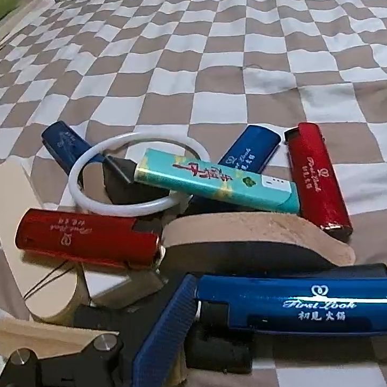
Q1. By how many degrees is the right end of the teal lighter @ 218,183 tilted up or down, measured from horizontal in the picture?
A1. down by 14°

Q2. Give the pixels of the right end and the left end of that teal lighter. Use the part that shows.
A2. 300,202 and 137,162

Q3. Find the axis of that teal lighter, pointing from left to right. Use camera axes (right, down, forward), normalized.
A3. (0.97, 0.23, 0.01)

